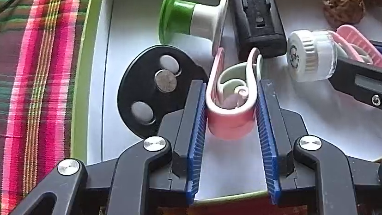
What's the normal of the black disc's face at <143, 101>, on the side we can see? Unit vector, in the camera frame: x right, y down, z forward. x=0.14, y=0.04, z=-0.99
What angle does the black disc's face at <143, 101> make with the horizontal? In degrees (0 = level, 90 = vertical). 27°
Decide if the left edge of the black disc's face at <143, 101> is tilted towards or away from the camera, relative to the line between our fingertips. towards the camera
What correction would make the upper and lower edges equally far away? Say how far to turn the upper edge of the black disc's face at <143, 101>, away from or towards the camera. turn it 2° away from the camera
